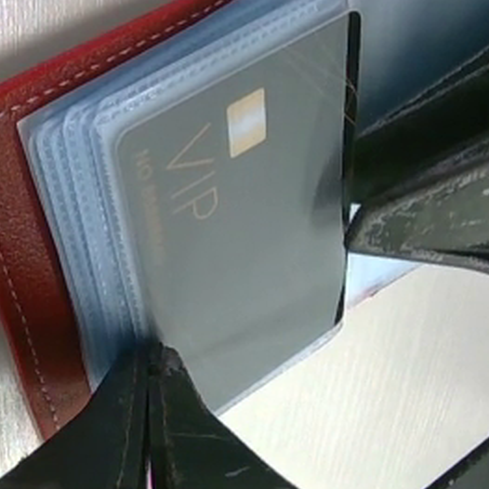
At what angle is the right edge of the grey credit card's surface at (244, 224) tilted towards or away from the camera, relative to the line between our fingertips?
37° away
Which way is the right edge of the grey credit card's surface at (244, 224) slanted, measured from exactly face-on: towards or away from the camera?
away
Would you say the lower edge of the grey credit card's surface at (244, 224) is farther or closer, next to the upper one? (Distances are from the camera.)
farther
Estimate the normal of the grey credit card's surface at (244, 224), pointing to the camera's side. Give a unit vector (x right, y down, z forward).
(0.68, 0.43, -0.59)
